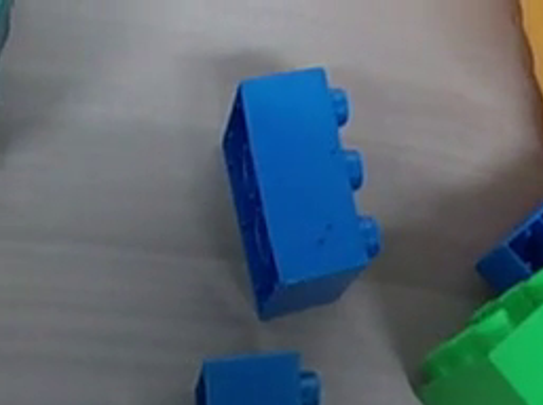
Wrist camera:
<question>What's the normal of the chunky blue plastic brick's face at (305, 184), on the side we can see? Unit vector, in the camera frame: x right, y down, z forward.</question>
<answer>(0.16, -0.37, -0.92)</answer>
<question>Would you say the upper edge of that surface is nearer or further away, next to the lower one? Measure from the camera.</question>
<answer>further away</answer>
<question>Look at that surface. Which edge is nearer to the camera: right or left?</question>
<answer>left</answer>
